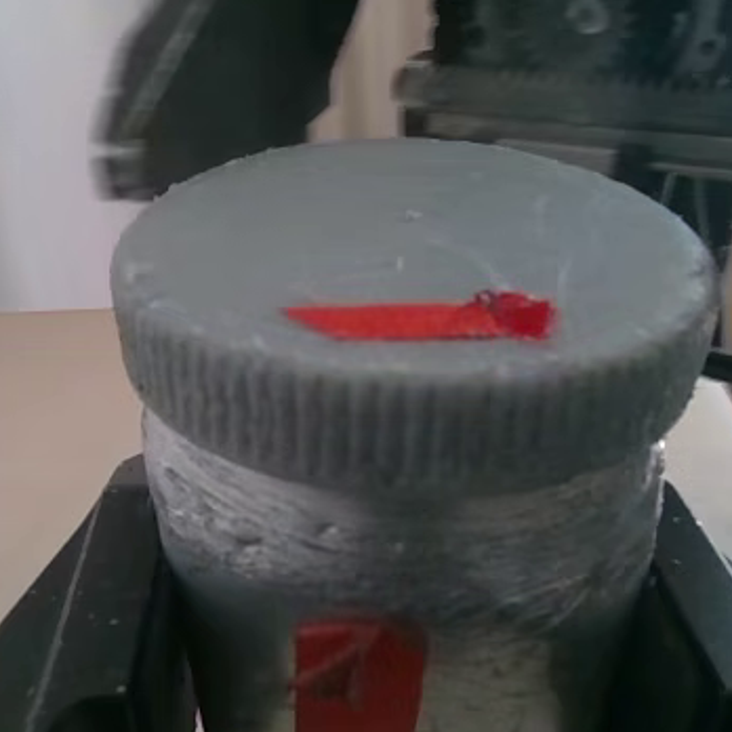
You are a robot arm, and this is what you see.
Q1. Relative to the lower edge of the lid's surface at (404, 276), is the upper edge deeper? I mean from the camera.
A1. yes

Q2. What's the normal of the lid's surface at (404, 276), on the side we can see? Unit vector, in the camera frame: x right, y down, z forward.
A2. x=0.05, y=-0.82, z=-0.57

